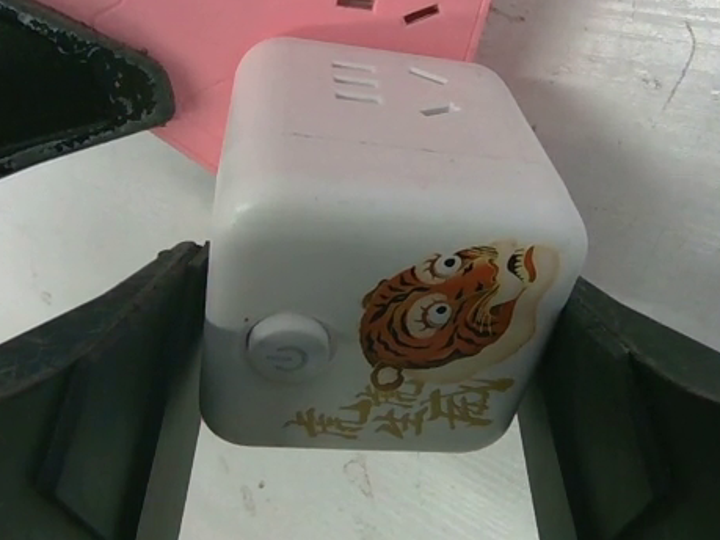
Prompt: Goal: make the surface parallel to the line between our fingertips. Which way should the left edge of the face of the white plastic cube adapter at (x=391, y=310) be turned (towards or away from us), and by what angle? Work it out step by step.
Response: Normal (right, down, forward): (0.08, 0.62, -0.78)
Line between the fingertips: (1.00, 0.00, -0.02)
Result: Turn it 6° away from us.

